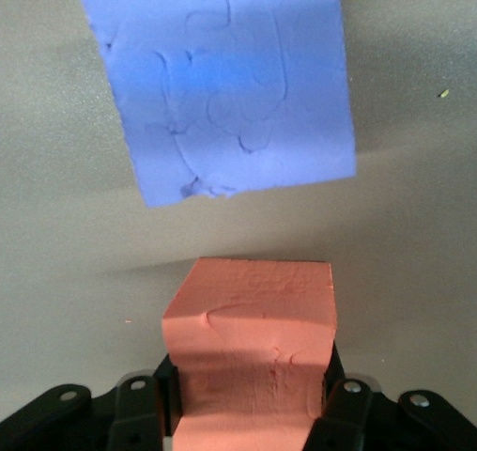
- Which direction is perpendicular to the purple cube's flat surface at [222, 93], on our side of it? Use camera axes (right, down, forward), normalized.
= x=-0.07, y=0.36, z=-0.93
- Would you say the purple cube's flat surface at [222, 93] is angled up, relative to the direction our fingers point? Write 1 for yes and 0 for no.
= 0
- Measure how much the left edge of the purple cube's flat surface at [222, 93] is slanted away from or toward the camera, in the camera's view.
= 6° away from the camera.
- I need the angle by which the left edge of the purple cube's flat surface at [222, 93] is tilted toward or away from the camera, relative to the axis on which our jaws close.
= 2° toward the camera.
